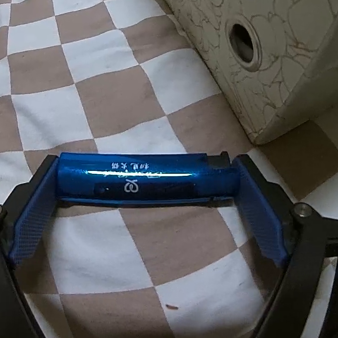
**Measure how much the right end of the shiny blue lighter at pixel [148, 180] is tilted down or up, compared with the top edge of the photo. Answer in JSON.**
{"direction": "none", "degrees": 0}

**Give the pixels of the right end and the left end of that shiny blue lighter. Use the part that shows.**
[239, 176] and [56, 177]

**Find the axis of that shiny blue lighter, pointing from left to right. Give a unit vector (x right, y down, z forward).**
(1.00, -0.02, 0.09)

